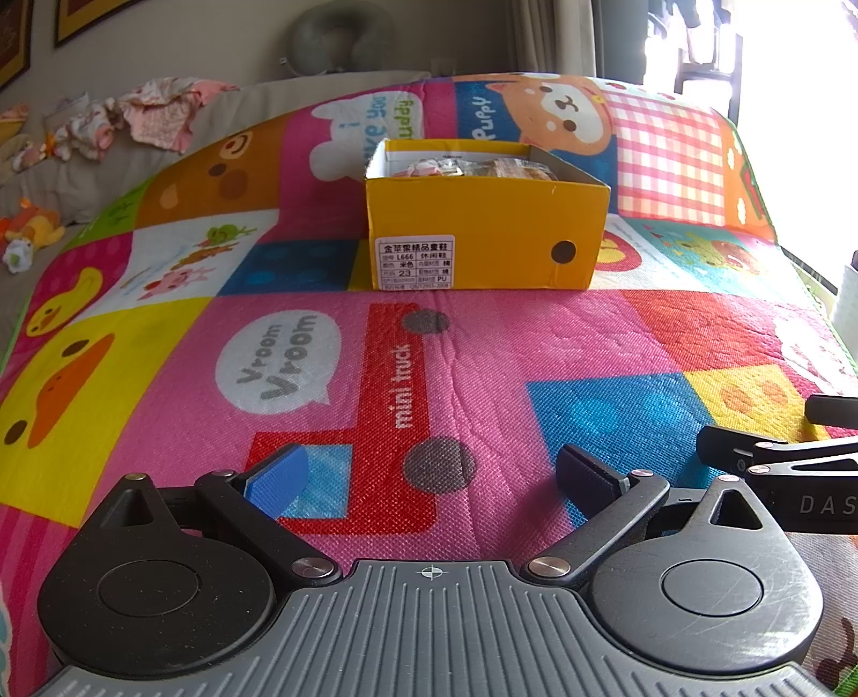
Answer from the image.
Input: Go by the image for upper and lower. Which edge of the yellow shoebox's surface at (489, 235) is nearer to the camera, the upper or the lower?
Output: Upper
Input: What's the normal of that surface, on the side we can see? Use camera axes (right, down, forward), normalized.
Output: [0.05, 0.60, -0.80]
